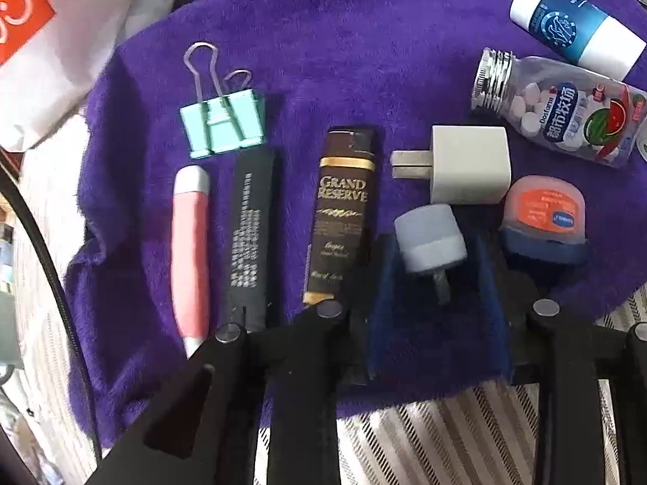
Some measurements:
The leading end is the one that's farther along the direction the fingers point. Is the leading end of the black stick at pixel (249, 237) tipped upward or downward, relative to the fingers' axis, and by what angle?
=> Upward by 49°.
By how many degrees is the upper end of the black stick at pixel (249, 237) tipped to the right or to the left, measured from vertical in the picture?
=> To the right by 2°.
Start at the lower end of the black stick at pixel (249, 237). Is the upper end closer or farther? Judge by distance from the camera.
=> Farther.
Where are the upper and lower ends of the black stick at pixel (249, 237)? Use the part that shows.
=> (257, 143) and (250, 331)
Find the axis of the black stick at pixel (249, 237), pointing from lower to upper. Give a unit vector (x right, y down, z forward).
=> [-0.02, -0.97, 0.22]
